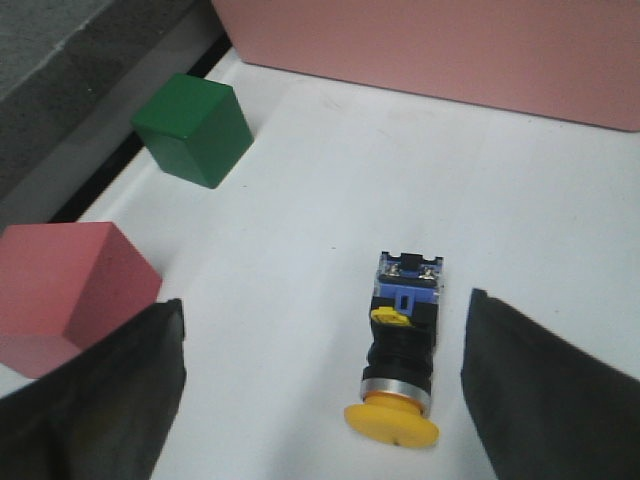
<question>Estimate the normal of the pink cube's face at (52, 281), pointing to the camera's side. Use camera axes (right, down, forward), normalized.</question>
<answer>[-0.18, -0.55, -0.82]</answer>
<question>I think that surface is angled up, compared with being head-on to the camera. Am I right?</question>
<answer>Yes</answer>
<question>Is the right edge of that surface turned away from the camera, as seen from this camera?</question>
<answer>No</answer>
